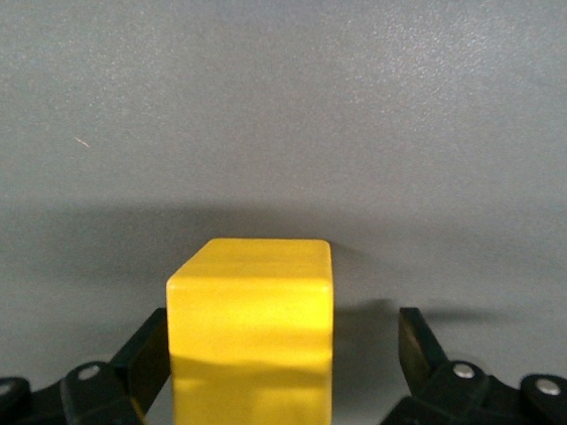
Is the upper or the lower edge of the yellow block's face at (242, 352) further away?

the lower edge

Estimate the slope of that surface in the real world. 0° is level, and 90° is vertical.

1 degree

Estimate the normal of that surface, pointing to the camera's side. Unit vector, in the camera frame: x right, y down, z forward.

[-0.05, 0.17, -0.98]

